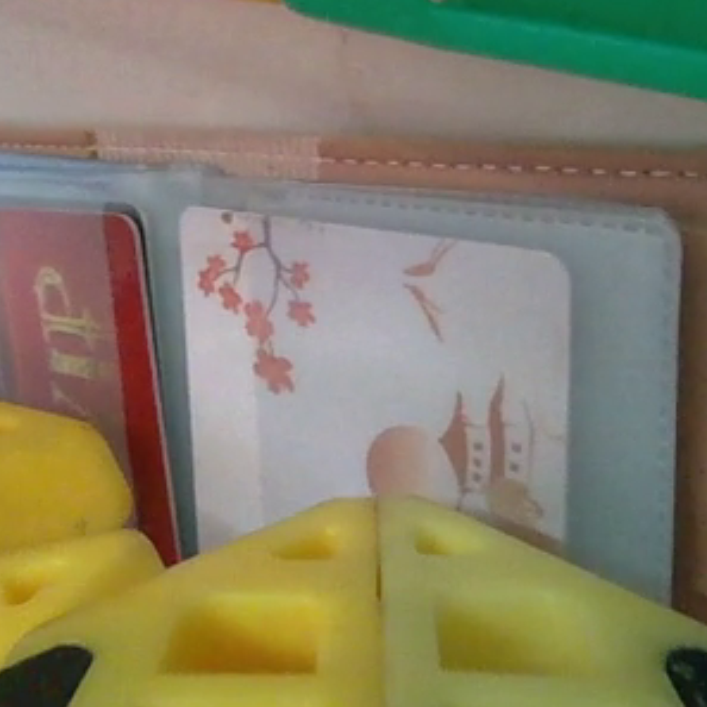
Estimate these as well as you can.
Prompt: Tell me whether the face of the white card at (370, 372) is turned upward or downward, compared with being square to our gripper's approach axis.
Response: Upward.

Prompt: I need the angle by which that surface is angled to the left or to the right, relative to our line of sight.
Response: 36° to the left.

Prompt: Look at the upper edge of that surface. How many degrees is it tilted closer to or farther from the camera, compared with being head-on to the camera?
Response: 16° closer to the camera.

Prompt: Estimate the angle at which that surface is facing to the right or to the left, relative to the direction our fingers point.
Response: 36° to the left.

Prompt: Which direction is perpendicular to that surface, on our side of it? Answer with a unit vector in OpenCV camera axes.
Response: x=-0.58, y=0.22, z=-0.78

